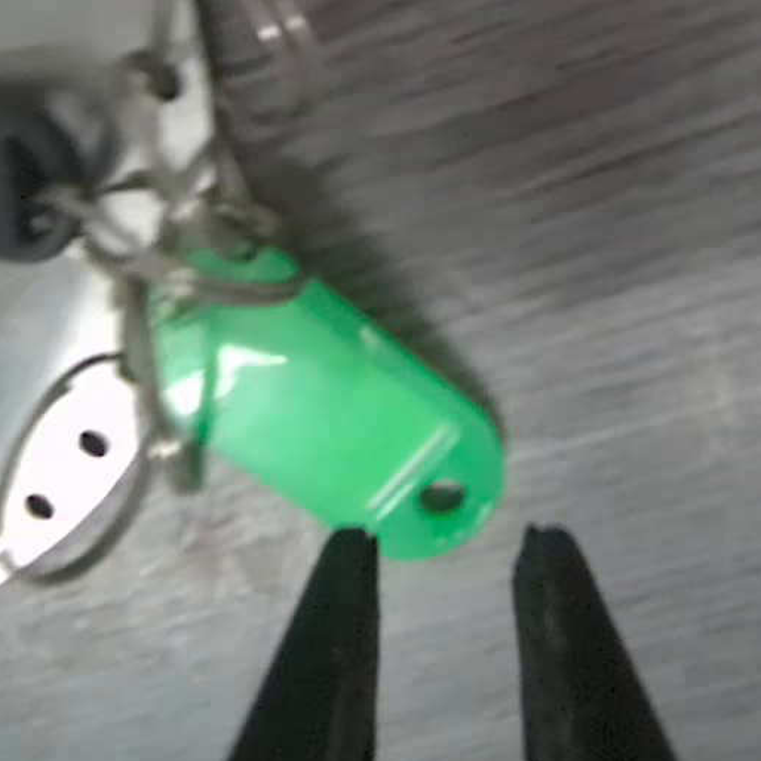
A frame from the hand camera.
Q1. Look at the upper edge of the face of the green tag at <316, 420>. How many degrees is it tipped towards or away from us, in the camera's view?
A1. towards by 35 deg

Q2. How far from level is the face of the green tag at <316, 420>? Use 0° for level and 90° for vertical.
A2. 3 deg

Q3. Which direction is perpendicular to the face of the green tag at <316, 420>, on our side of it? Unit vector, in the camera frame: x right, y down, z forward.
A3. x=-0.06, y=0.54, z=-0.84

